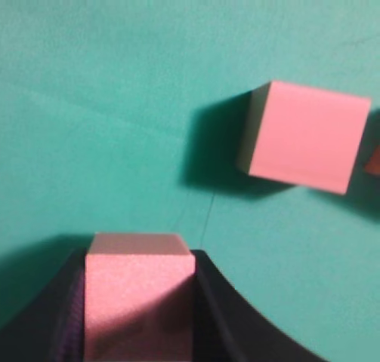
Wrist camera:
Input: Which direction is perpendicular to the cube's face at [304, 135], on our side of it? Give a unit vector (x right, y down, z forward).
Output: (0.02, 0.15, -0.99)
